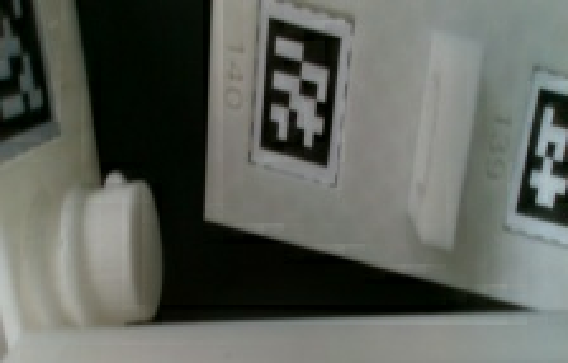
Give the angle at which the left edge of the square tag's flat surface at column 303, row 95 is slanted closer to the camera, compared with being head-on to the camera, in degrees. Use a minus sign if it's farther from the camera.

-1

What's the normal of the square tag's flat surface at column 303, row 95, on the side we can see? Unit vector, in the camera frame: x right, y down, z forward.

[-0.06, 0.17, -0.98]

